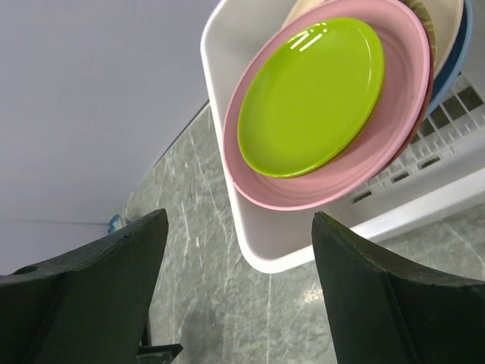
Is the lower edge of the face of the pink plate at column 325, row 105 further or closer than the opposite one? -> closer
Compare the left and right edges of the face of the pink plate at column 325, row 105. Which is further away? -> left
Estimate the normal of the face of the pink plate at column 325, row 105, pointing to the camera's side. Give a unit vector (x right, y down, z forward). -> x=-0.74, y=-0.22, z=-0.63
